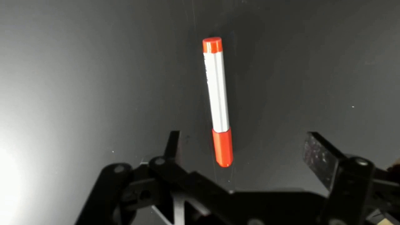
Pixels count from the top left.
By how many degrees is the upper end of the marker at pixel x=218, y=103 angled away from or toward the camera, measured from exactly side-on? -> 30° toward.
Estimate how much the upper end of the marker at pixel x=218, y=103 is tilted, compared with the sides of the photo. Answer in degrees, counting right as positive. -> -6
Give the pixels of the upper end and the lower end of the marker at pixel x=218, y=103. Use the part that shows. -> x=211, y=37 and x=225, y=167
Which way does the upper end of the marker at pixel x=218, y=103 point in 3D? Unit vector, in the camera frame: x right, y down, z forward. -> x=-0.14, y=-0.86, z=-0.48
